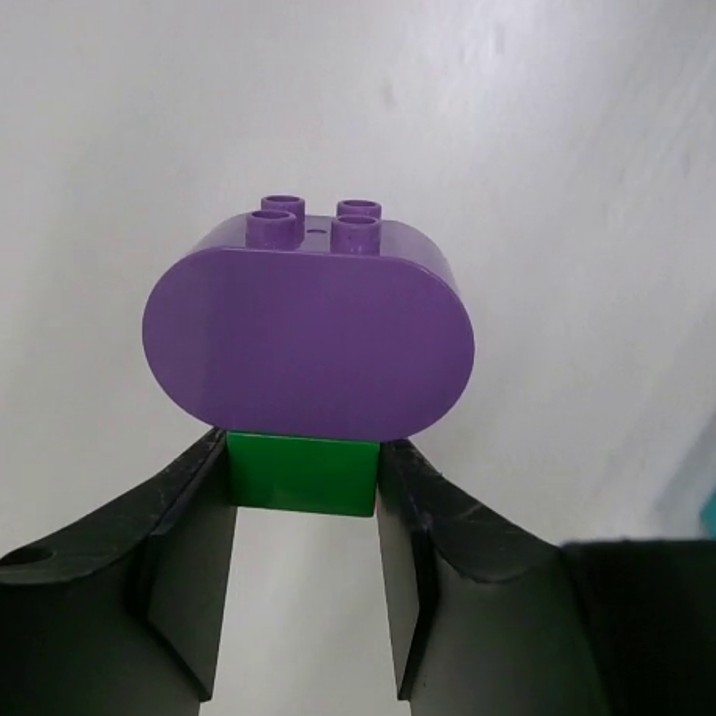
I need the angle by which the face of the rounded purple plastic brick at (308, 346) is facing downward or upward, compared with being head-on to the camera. 25 deg down
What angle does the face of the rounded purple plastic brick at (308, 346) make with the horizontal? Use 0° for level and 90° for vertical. 20 deg
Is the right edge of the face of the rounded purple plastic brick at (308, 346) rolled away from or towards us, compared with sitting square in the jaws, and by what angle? 3 deg towards
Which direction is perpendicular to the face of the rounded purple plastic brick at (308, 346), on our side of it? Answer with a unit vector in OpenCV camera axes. [-0.01, 0.43, -0.90]
